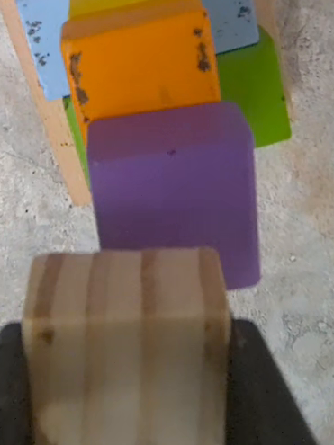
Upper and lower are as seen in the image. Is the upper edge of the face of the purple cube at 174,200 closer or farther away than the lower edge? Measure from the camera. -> Closer.
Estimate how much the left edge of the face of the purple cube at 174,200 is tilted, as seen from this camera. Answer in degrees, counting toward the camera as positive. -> 8
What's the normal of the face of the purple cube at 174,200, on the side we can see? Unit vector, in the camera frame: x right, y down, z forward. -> [0.11, 0.54, -0.83]
